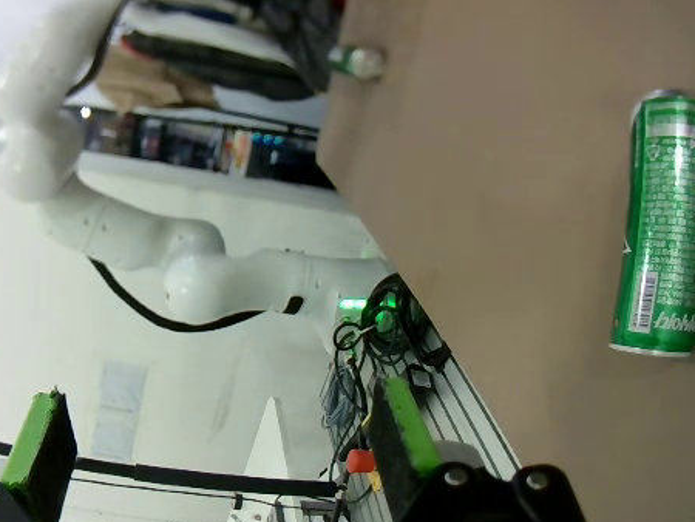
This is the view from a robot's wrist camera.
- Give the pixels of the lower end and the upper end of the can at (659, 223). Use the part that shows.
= (646, 354) and (658, 91)
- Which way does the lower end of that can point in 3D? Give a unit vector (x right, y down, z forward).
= [-0.14, 0.99, -0.05]
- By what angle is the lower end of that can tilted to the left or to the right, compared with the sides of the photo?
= 3 degrees left
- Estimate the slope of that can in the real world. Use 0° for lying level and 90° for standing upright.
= 0 degrees
